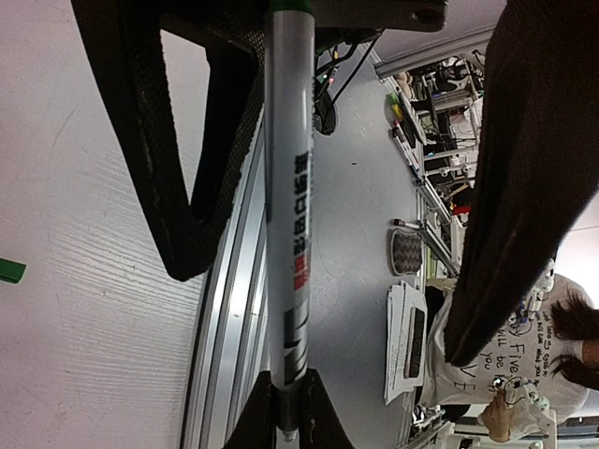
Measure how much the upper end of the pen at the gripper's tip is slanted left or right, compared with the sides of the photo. 0 deg
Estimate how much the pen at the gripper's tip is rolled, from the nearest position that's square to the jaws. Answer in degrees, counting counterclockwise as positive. -1
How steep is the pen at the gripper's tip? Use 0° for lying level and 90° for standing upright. 19 deg
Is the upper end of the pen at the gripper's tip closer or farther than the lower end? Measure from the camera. closer
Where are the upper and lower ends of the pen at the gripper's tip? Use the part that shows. (290, 0) and (287, 441)
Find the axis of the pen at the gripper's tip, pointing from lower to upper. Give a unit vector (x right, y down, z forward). [0.02, -0.95, -0.32]
